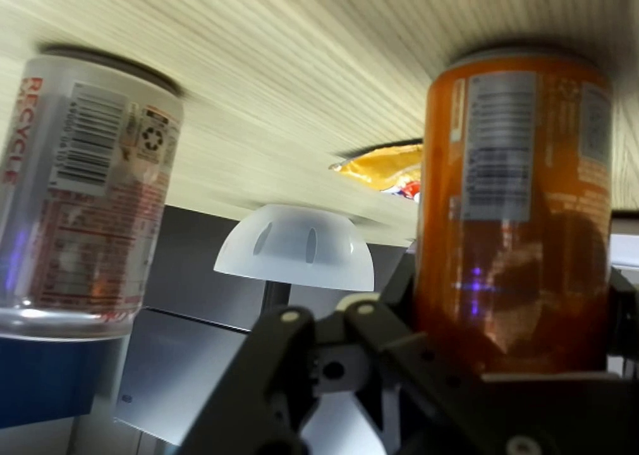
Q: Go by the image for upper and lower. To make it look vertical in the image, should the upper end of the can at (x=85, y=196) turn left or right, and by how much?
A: Turn it left by 6 deg.
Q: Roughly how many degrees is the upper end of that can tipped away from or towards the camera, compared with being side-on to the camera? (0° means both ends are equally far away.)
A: Towards by 4 deg.
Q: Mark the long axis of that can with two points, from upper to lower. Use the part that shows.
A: (x=100, y=53) and (x=69, y=340)
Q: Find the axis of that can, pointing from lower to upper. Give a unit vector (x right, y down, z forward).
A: (0.13, -0.99, -0.07)
